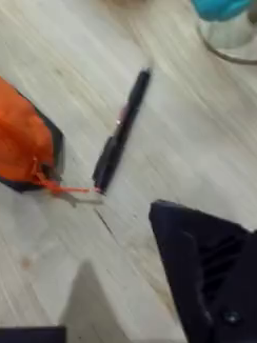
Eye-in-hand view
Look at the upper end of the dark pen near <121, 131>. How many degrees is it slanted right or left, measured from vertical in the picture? 23 deg right
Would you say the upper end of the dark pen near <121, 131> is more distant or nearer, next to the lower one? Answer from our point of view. More distant
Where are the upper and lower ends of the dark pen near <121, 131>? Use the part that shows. <149, 67> and <96, 191>
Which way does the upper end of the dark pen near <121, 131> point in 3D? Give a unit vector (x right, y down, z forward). [0.37, -0.90, 0.24]
